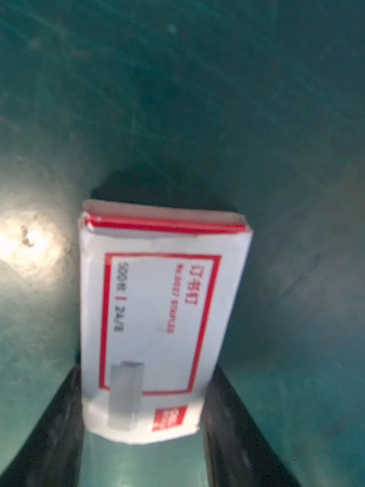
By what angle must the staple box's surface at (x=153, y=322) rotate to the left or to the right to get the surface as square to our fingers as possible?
turn it to the left by 3°
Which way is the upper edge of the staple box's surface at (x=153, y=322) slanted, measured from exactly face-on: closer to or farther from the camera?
closer to the camera
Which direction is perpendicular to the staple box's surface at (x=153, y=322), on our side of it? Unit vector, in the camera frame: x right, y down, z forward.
(0.21, 0.43, -0.88)
